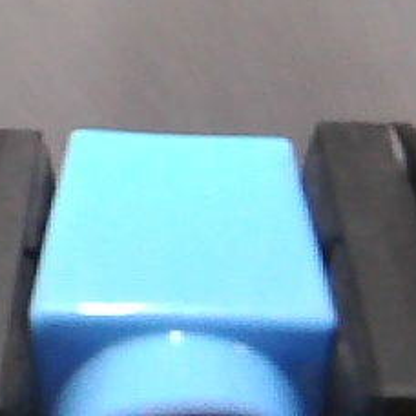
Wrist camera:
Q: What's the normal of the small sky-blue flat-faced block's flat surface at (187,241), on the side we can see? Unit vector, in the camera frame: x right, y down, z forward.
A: [0.09, -0.79, -0.61]
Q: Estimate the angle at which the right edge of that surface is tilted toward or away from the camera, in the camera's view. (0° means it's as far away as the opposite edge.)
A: 7° away
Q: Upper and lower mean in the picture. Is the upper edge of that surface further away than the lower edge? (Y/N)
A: Y
